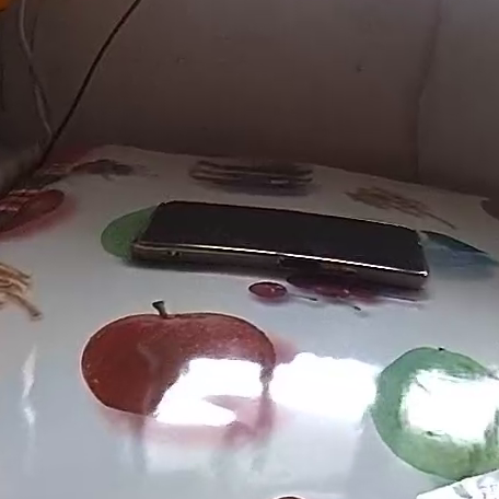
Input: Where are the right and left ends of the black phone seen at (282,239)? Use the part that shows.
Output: (429,261) and (133,228)
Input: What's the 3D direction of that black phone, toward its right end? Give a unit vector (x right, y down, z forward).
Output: [0.99, 0.12, -0.08]
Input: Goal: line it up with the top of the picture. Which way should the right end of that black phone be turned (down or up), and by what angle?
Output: turn it up by 6°
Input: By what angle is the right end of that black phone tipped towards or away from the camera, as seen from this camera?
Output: towards by 2°
